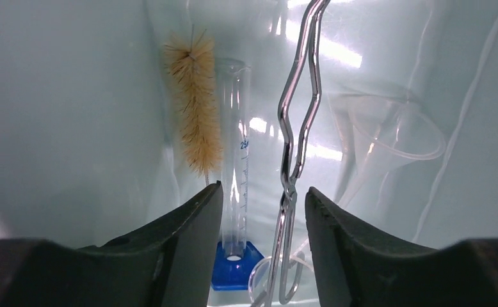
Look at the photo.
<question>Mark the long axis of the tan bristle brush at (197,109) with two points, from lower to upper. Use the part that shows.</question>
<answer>(207,184) and (187,27)</answer>
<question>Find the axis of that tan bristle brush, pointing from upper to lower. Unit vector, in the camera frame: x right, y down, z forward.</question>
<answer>x=0.00, y=0.80, z=0.60</answer>
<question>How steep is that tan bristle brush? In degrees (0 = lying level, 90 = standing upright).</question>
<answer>9°</answer>
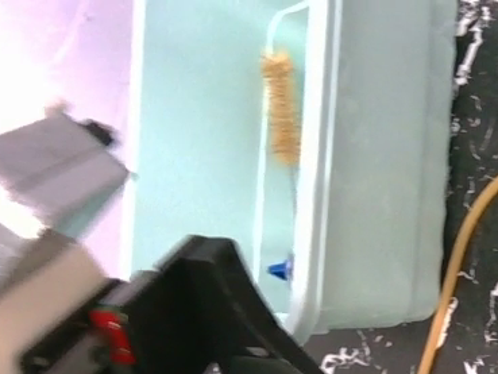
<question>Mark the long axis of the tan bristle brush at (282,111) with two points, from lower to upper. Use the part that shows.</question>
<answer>(288,166) and (277,51)</answer>
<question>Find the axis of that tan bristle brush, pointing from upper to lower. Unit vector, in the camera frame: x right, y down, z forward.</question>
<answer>x=0.07, y=0.99, z=-0.13</answer>
